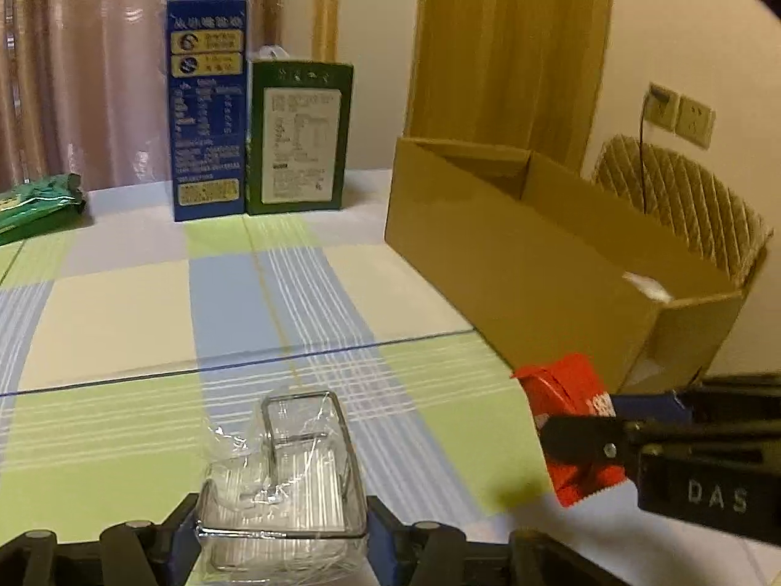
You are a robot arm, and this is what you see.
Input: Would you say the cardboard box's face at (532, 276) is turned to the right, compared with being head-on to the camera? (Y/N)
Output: N
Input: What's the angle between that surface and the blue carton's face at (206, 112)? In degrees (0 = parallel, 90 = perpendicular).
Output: 89 degrees
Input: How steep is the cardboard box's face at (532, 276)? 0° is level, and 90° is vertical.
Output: 88 degrees
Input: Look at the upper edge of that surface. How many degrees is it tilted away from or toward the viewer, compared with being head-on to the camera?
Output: toward by 8 degrees
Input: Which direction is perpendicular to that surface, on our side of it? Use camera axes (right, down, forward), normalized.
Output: x=-0.87, y=0.15, z=-0.47
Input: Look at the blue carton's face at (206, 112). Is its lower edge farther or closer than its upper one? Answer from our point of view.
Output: farther
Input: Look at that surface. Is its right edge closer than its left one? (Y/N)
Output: N
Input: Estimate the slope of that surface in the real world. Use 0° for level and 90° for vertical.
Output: 90 degrees
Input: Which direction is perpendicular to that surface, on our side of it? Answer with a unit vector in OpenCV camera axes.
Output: x=0.47, y=0.52, z=-0.72
